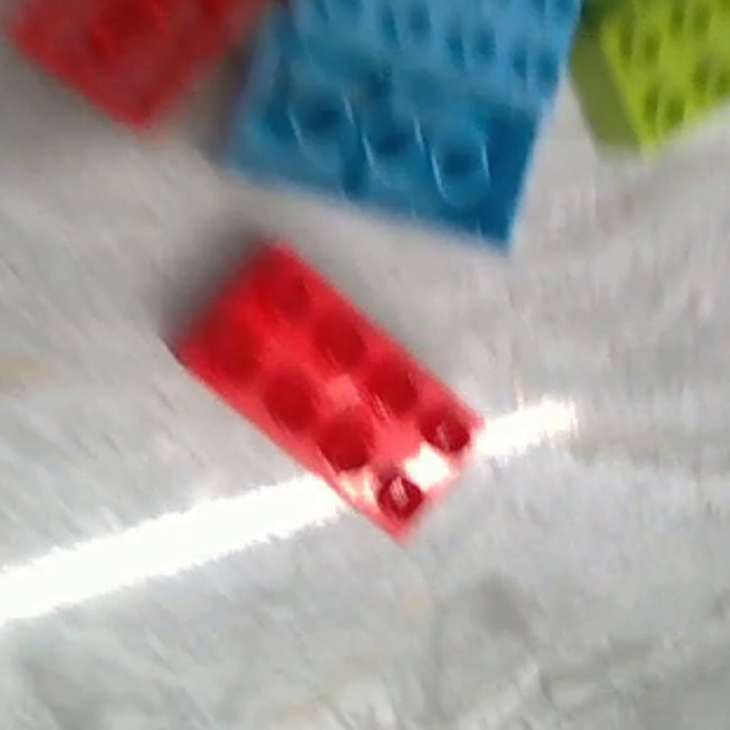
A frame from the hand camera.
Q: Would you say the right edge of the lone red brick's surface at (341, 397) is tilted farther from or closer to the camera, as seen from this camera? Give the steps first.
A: Normal (right, down, forward): x=0.34, y=0.21, z=-0.92
Result: farther
